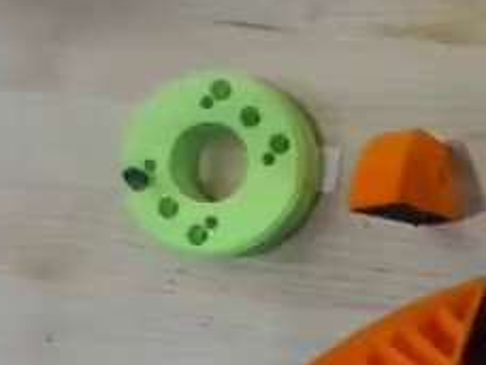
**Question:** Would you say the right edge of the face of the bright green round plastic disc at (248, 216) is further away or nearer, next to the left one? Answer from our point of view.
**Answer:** nearer

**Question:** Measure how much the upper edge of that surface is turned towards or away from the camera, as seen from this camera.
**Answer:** away by 5°

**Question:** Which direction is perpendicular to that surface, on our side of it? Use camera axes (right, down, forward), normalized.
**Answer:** [-0.49, -0.12, -0.86]

